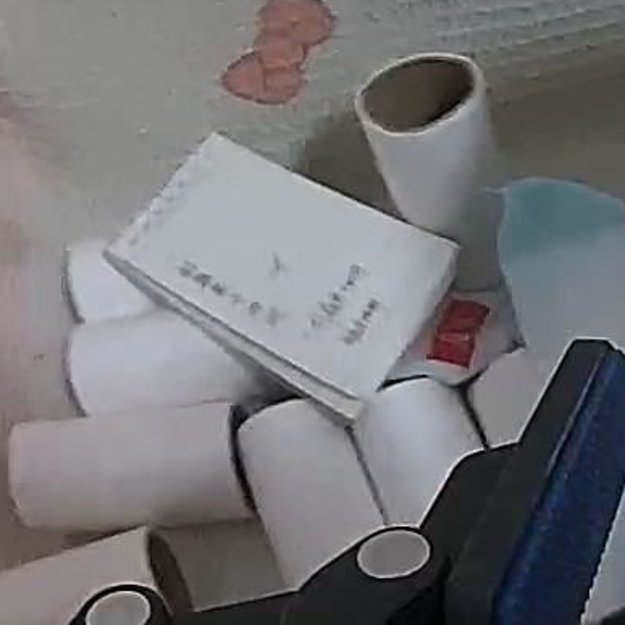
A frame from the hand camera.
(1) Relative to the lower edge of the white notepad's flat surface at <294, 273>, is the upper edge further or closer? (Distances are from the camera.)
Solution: Further
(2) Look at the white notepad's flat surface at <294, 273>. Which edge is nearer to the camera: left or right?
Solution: Right
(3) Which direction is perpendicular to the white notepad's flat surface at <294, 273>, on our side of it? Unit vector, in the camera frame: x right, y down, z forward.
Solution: x=-0.23, y=-0.52, z=-0.82
